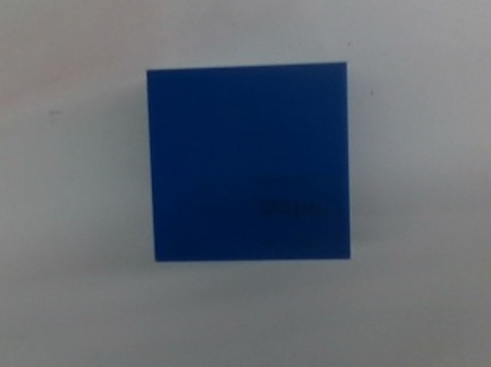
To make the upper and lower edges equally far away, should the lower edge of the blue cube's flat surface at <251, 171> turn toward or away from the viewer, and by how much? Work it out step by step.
Normal (right, down, forward): [-0.01, 0.12, -0.99]
Result: Turn it toward the viewer by 6 deg.
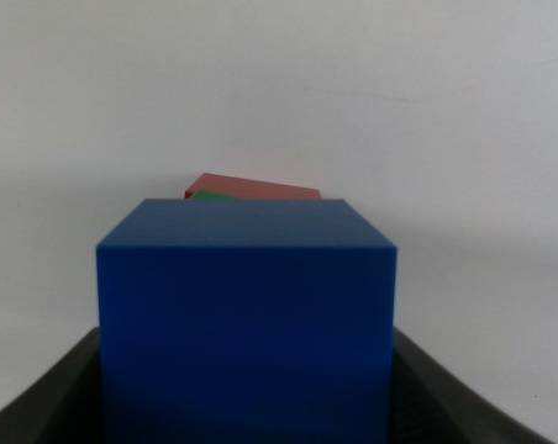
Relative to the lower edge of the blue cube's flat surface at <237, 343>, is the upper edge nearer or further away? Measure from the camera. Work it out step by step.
Normal (right, down, forward): [0.11, 0.18, -0.98]
Result: Nearer.
